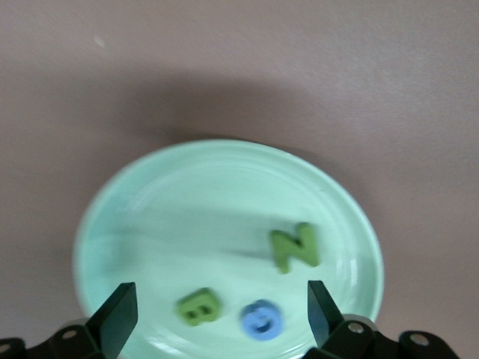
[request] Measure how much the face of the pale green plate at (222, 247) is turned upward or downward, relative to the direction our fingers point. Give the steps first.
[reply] Normal (right, down, forward): [-0.07, 0.30, -0.95]
Fingers: [0.00, -0.11, 0.99]
Result: 11° down
